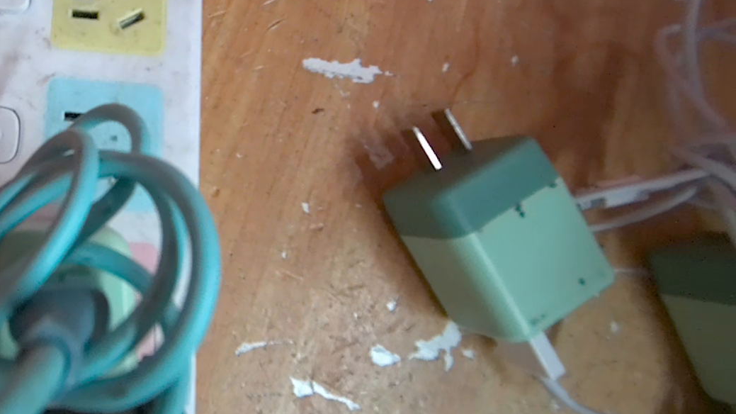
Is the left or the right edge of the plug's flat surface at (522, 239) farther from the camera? Right.
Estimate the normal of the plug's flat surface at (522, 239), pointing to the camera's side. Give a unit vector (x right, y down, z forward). [0.57, -0.01, -0.82]
